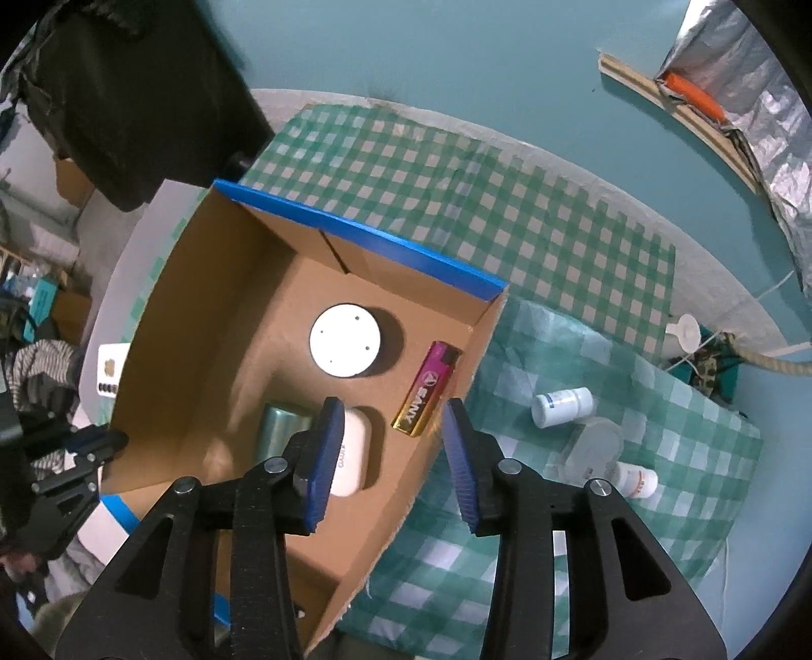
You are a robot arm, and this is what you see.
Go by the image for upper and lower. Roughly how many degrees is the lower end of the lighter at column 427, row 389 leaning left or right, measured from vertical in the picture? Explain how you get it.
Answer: Ends: lower column 406, row 435; upper column 447, row 343
Result: 24° left
